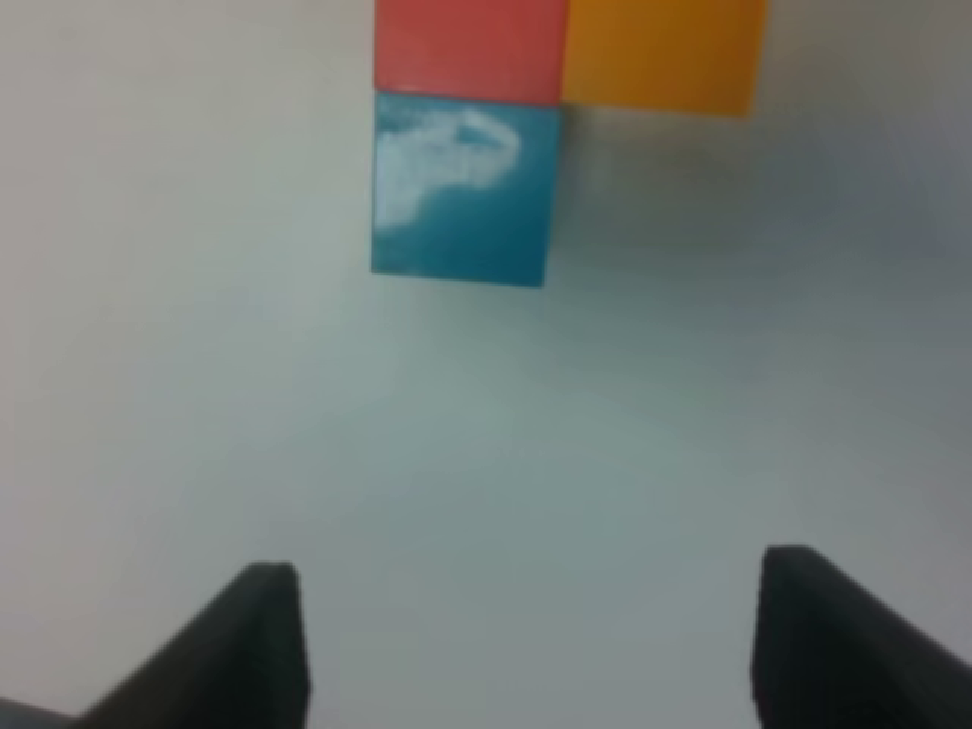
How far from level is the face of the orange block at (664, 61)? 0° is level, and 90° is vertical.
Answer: 0°
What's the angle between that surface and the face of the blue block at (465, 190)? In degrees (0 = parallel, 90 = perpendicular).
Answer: 1°
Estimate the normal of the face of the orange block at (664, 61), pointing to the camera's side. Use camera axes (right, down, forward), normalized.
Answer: [-0.07, 0.32, -0.95]
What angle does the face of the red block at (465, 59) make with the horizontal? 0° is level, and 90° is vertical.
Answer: 5°
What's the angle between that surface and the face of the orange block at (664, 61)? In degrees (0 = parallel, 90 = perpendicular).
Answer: 5°
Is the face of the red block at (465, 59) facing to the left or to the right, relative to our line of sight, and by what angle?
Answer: left by 2°
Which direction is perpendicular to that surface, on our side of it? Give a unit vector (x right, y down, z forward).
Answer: [-0.02, 0.26, -0.97]
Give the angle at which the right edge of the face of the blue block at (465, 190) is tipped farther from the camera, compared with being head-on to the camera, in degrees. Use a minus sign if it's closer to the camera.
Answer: -4
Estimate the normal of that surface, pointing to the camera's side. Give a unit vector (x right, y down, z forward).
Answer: [-0.05, 0.31, -0.95]
